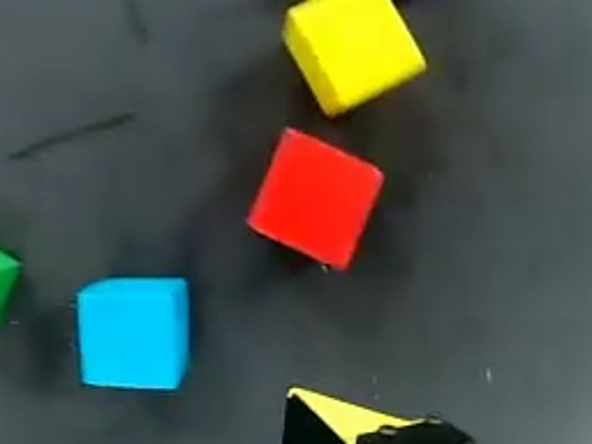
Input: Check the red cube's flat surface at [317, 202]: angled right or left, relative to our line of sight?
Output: right
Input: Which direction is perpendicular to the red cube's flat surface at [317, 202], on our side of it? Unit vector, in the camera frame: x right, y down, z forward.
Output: x=0.11, y=0.05, z=-0.99
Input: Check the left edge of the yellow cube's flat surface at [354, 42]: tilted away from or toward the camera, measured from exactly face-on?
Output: toward the camera
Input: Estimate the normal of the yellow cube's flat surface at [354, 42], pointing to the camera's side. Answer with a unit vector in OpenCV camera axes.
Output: x=0.09, y=0.06, z=-0.99
